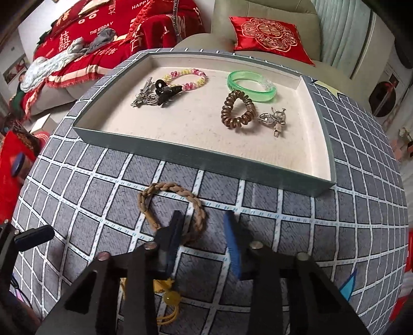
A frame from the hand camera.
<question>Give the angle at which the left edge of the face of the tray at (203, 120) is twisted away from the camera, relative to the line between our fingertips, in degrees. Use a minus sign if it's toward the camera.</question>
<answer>1</answer>
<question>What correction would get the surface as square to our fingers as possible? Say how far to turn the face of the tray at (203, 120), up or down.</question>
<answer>turn it down by 41 degrees</answer>
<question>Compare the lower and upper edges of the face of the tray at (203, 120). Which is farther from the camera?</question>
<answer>upper</answer>
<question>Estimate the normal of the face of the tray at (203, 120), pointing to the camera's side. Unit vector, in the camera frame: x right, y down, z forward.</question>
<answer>x=0.02, y=-0.49, z=-0.87</answer>
